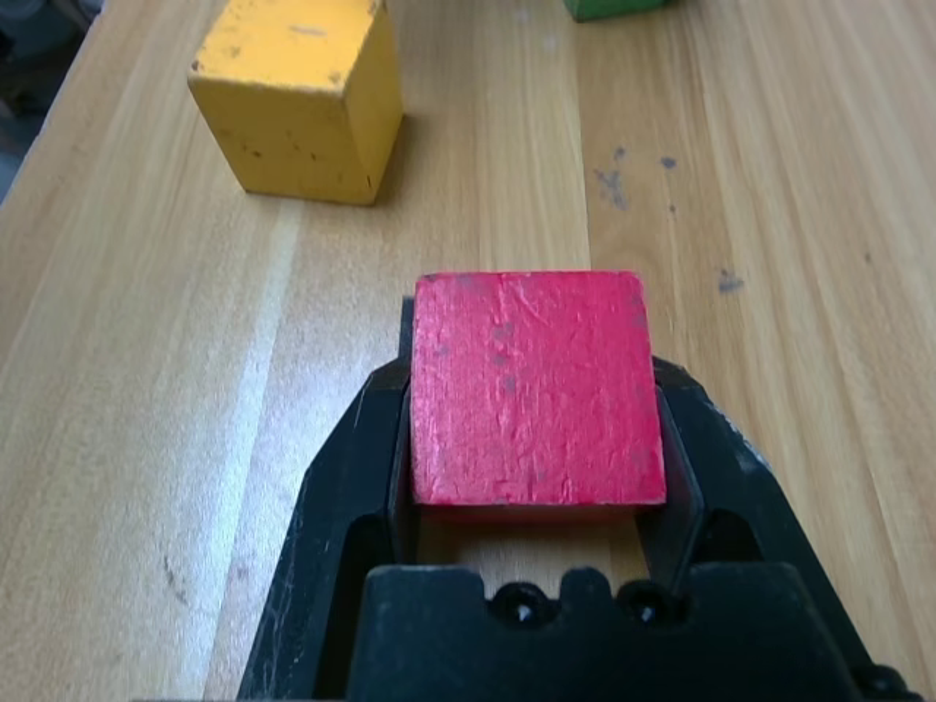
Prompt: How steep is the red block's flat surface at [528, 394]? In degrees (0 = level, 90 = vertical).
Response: 8°

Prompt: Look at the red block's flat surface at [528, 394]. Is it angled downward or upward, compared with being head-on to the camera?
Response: Upward

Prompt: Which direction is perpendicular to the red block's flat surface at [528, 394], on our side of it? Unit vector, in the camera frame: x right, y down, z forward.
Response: [-0.05, -0.33, -0.94]

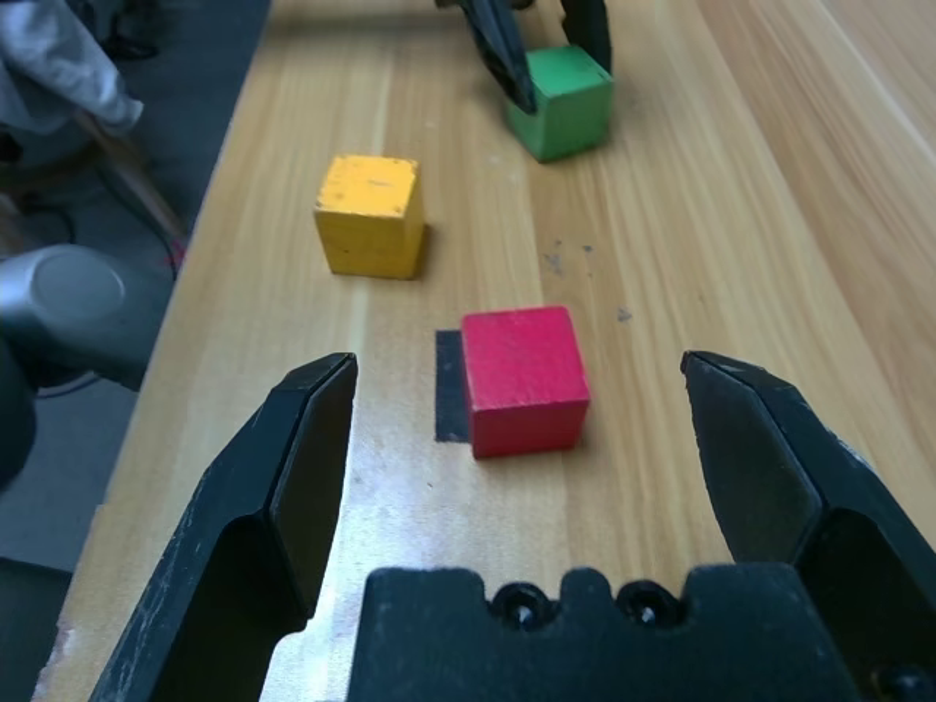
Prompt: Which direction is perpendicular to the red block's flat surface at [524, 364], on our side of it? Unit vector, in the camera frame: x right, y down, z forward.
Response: [0.02, -0.50, -0.86]

